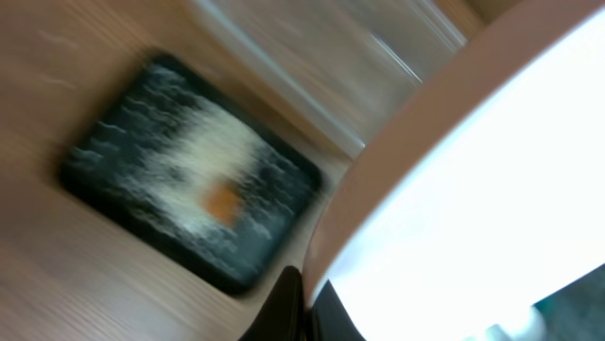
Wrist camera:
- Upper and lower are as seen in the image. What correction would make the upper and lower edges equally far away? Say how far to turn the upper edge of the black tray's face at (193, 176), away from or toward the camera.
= turn it away from the camera by 2 degrees
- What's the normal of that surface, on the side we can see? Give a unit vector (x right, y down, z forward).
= [0.28, 0.02, -0.96]
